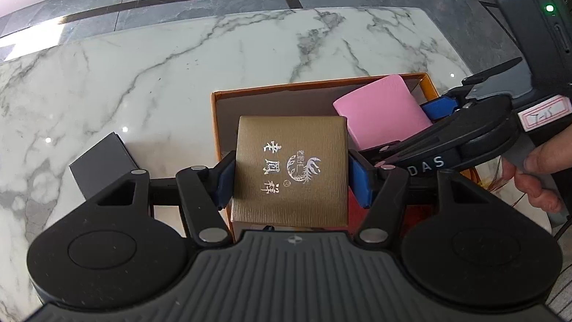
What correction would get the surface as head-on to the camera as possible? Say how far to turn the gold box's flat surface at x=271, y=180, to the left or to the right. turn it to the right by 11 deg
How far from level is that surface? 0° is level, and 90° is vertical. 20 deg
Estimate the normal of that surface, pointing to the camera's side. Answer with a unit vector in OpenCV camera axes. (-0.14, -0.18, -0.97)
